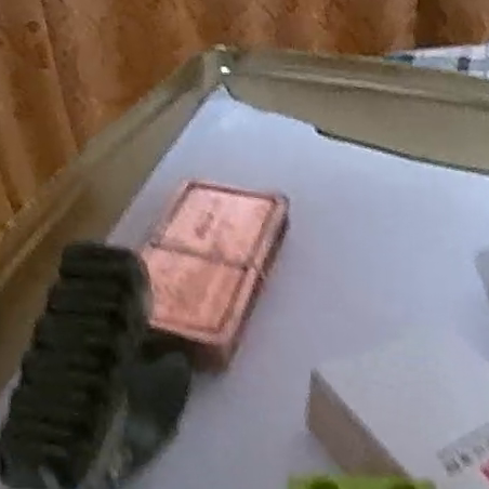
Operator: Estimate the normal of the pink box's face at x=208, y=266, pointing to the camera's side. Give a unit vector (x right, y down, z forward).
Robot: [0.03, -0.72, -0.69]
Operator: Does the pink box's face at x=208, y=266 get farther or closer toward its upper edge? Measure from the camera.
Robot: farther
